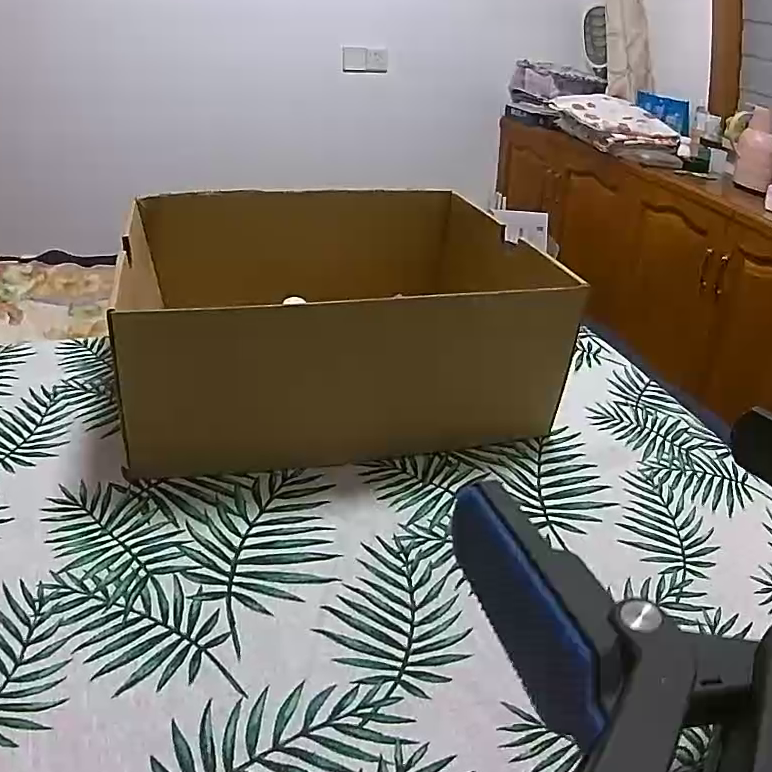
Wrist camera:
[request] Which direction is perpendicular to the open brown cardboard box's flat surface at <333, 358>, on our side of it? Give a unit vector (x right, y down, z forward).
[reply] (0.31, 0.57, -0.76)
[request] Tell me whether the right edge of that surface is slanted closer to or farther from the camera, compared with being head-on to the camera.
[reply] farther
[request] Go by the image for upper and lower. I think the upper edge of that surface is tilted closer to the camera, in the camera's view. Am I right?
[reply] yes
